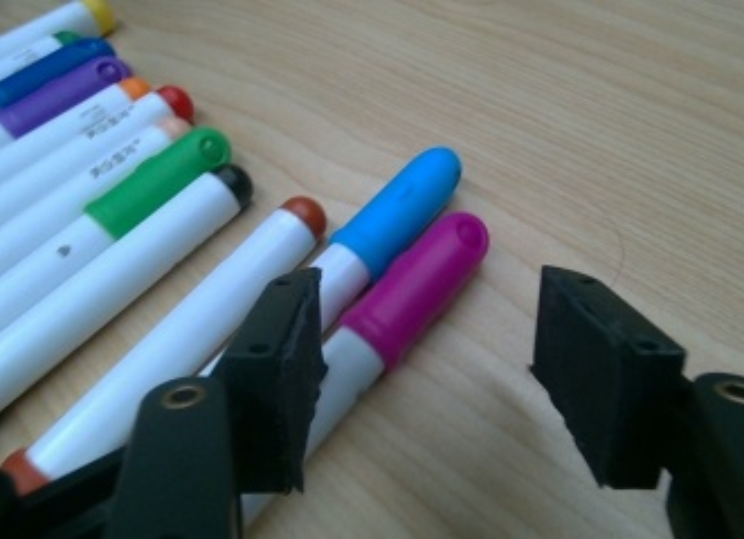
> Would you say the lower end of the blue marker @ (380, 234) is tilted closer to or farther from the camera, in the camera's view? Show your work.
Ends: lower (309, 315); upper (453, 152)
Axis, upper to lower (right, down, forward): (-0.61, 0.71, -0.34)
Result: Closer to the camera
